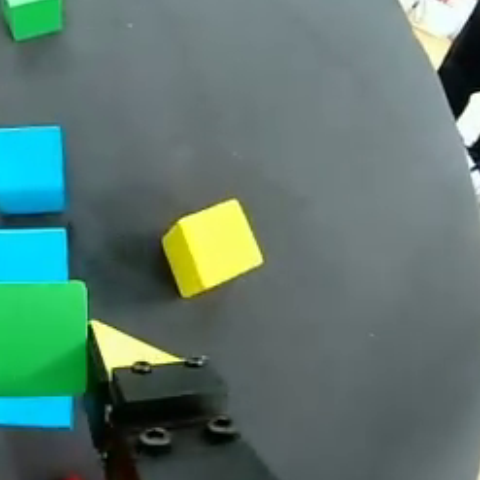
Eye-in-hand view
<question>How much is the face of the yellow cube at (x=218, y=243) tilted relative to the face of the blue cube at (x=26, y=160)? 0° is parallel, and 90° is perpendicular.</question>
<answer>1 degree</answer>
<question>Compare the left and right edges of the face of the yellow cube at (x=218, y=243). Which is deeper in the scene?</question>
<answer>The right edge</answer>
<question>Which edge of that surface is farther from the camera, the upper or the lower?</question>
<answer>The upper edge</answer>
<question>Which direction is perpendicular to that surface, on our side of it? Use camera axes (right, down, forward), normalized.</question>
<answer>[0.41, -0.27, -0.87]</answer>
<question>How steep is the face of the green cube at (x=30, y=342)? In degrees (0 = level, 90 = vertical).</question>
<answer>3 degrees</answer>
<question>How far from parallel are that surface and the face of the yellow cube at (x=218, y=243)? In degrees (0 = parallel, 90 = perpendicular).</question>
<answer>2 degrees</answer>
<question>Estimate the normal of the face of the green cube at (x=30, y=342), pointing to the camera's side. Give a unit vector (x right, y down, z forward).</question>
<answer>[0.38, -0.30, -0.88]</answer>
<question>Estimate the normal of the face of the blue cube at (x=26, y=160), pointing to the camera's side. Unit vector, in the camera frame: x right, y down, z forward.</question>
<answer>[0.43, -0.25, -0.87]</answer>
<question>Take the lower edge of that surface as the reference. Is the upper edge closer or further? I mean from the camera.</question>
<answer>Further</answer>
